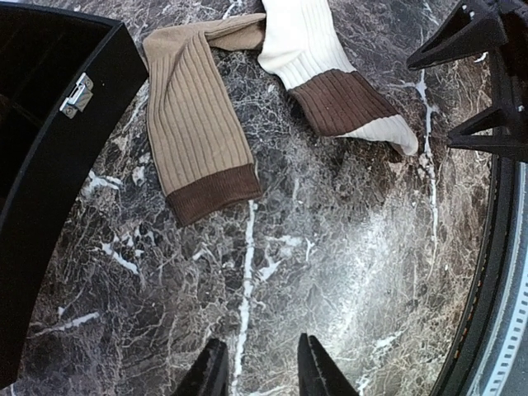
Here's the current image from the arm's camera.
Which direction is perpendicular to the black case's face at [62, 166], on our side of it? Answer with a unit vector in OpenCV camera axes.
(0.90, 0.44, 0.01)

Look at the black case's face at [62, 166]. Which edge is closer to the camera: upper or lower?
Upper.

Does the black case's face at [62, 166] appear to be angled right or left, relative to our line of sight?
Right.

